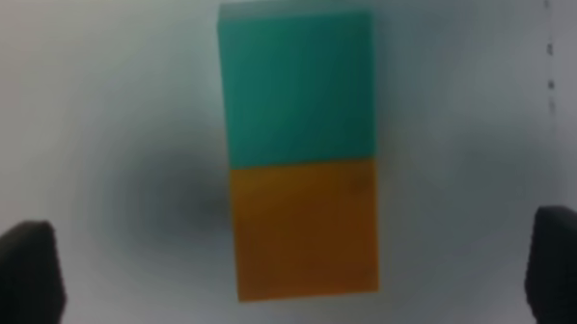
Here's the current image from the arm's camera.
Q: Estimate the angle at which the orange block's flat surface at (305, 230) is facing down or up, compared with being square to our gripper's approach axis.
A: 8 degrees up
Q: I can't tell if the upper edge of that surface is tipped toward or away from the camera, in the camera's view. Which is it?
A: toward
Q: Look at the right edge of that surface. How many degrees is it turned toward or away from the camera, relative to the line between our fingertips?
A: 5 degrees away
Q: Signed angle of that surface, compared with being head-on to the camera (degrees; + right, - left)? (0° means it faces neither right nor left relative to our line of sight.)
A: 10
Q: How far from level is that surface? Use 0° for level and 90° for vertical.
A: 2 degrees
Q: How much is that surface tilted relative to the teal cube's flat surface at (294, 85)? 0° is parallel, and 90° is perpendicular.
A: 2 degrees
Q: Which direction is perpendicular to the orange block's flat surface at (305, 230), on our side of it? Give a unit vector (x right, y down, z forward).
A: (0.13, 0.35, -0.93)
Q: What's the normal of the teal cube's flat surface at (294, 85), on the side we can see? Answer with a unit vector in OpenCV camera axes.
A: (0.15, 0.32, -0.93)
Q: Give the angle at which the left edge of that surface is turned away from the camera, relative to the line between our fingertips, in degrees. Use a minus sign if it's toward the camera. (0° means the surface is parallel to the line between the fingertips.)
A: -6
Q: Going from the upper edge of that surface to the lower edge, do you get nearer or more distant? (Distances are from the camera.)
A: more distant
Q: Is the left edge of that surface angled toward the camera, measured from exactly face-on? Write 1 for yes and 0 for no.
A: 1
